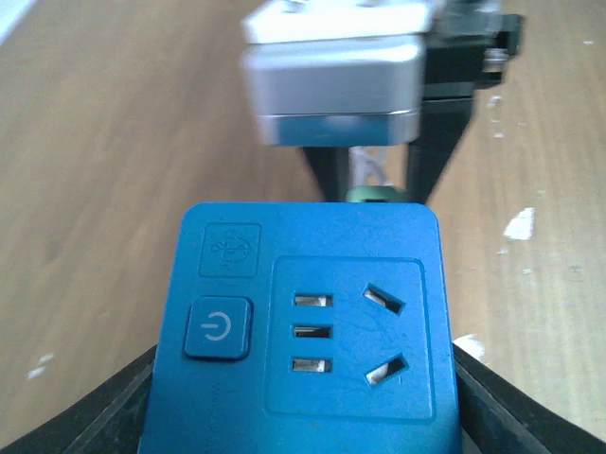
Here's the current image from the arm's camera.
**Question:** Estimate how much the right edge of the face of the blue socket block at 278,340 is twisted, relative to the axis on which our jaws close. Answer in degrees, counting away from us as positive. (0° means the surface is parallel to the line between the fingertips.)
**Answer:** -3

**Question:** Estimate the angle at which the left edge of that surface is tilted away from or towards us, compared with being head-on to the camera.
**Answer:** 7° away from us

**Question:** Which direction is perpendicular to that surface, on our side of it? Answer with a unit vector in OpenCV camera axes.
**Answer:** [-0.06, -0.39, -0.92]

